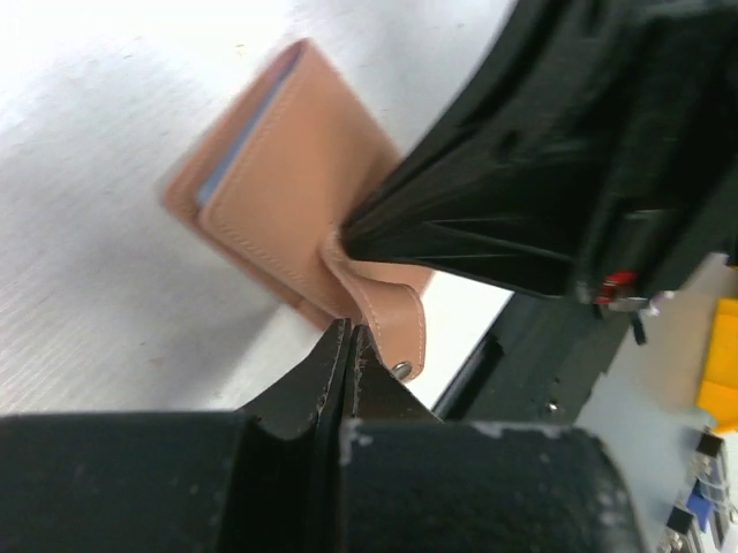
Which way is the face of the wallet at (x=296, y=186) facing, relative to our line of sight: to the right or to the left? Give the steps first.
Normal (right, down, forward): x=0.68, y=0.10, z=-0.73
Result: right
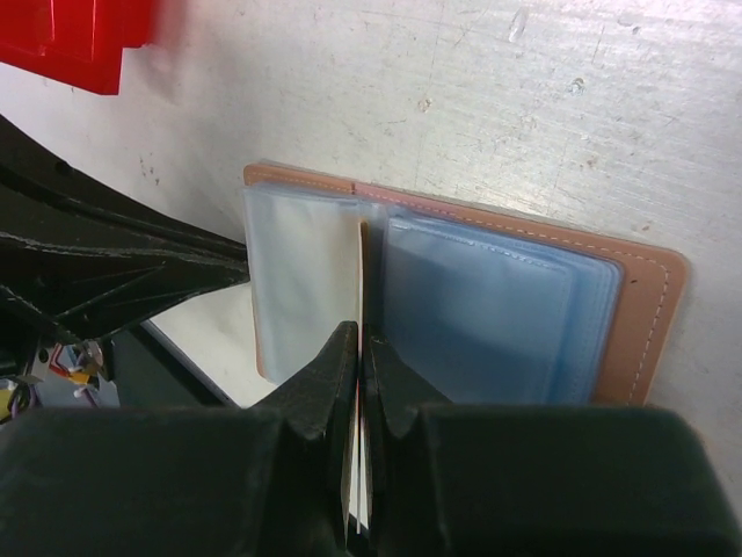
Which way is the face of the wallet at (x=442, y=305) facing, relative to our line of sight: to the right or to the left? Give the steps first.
Normal (right, down, forward): x=-0.63, y=0.29, z=-0.72
Result: left
